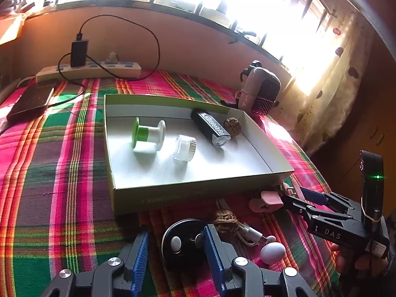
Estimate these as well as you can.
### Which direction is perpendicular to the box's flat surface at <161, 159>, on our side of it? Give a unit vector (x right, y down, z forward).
x=0.38, y=-0.72, z=-0.57

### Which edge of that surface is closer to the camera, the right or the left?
the left edge

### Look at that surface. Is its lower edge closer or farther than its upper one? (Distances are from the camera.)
closer

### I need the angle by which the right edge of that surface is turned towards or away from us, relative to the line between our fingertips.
away from us by 16 degrees

